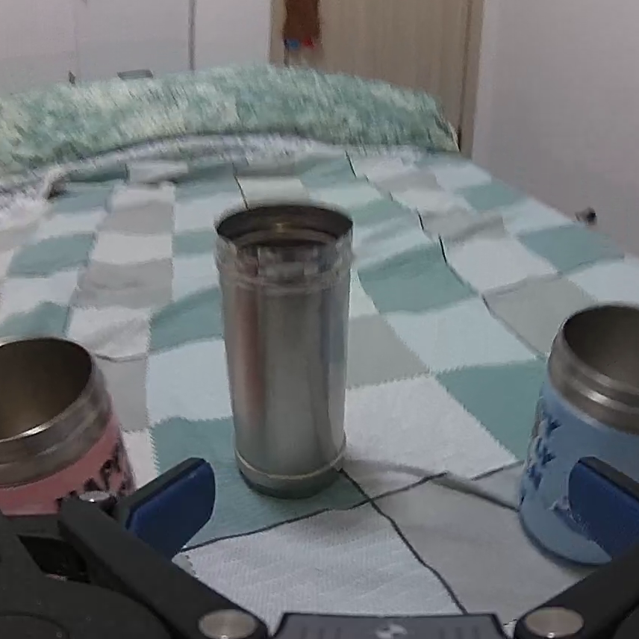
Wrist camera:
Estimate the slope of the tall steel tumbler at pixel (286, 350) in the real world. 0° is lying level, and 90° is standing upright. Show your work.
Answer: Ends: upper (283, 203); lower (294, 496)
Axis, lower to upper (right, down, forward): [0.00, -0.88, -0.47]
Up: [-0.02, -0.87, -0.49]
Result: 88°.
